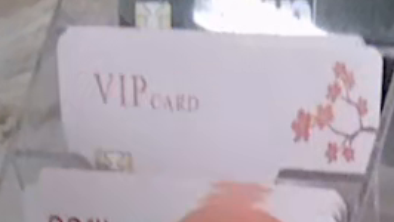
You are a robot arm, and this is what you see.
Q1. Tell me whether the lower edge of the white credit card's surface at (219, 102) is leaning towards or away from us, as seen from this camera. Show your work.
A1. Normal (right, down, forward): [-0.49, -0.29, -0.83]
Result: Towards

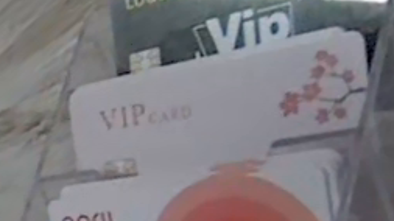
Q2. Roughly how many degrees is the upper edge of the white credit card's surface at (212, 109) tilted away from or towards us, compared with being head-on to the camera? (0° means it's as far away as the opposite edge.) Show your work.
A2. Normal (right, down, forward): [-0.52, -0.08, -0.85]
Result: Away by 6°

